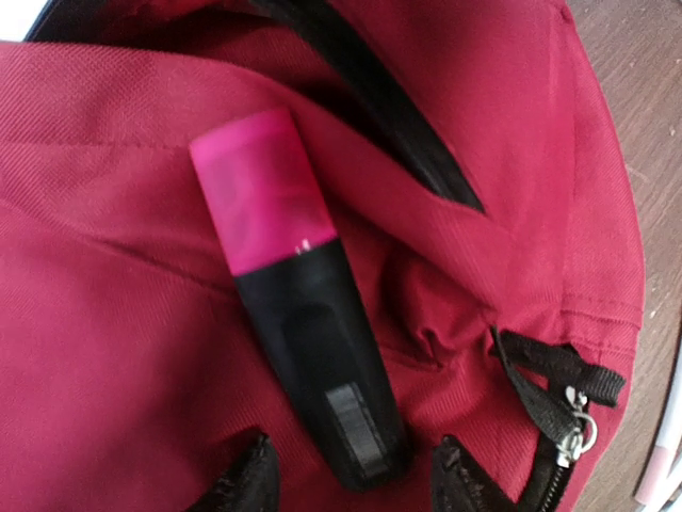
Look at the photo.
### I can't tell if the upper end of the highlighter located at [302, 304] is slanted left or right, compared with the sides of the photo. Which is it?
Left.

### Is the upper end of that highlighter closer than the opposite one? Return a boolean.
True

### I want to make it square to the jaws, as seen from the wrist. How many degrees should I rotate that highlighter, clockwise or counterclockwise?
Turn it 20° clockwise.

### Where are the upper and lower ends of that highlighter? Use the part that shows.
[237, 120] and [378, 485]

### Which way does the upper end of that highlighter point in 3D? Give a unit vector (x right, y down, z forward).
[-0.33, -0.93, -0.14]

